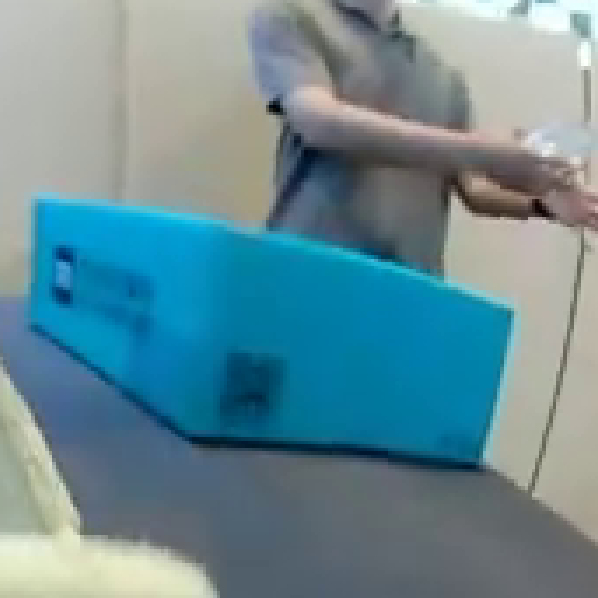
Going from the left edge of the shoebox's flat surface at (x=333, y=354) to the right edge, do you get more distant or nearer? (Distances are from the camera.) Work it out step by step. Normal (right, down, forward): x=0.58, y=0.18, z=-0.79
Result: More distant.
